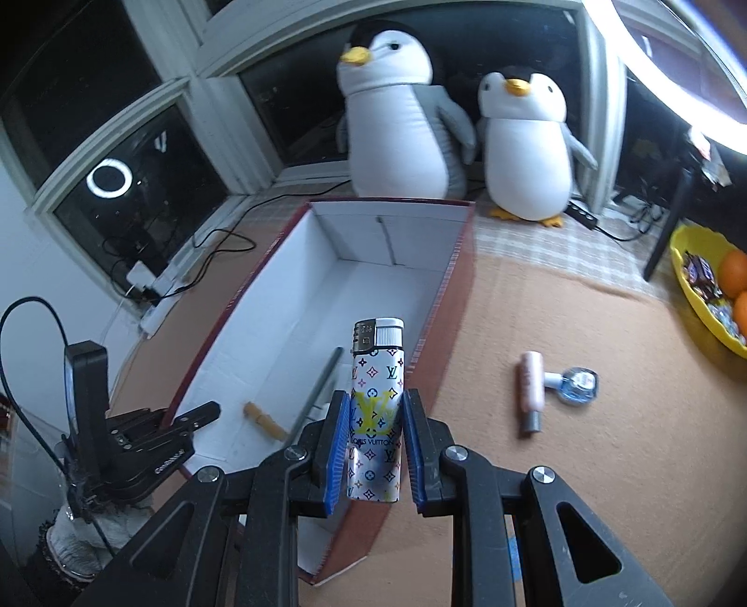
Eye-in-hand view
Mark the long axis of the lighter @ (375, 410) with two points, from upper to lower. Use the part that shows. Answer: (378, 317) and (372, 501)
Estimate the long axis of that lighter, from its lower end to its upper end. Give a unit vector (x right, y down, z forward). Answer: x=0.03, y=-0.93, z=0.36
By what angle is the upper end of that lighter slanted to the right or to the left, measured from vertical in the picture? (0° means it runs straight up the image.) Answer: 2° right.
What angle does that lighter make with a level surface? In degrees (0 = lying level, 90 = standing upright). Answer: 16°.
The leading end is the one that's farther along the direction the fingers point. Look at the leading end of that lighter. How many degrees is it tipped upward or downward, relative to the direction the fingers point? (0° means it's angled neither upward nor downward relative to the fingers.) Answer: 58° up.
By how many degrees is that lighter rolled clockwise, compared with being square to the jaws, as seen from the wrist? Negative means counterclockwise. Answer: 2
